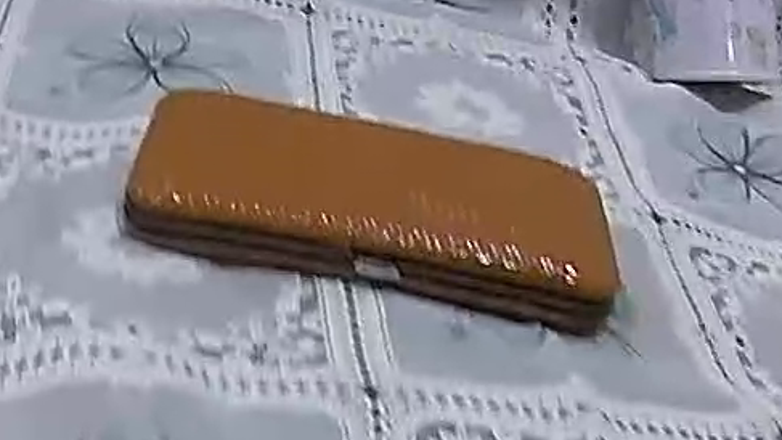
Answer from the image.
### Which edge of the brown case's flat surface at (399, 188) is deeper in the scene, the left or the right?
right

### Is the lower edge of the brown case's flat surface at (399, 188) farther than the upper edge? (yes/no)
no

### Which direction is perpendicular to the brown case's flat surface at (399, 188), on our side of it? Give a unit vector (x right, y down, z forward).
(0.21, -0.81, -0.55)

